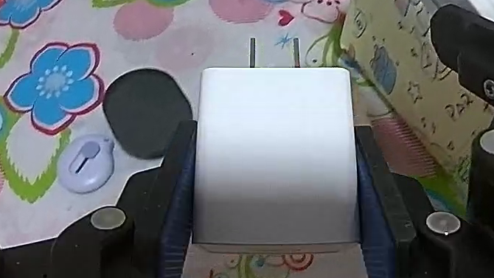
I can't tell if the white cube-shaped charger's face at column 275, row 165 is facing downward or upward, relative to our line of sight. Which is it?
Upward
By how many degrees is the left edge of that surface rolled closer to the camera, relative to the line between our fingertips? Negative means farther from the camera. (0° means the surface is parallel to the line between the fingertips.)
-1
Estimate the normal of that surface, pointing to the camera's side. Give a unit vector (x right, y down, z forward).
(-0.04, -0.32, -0.95)
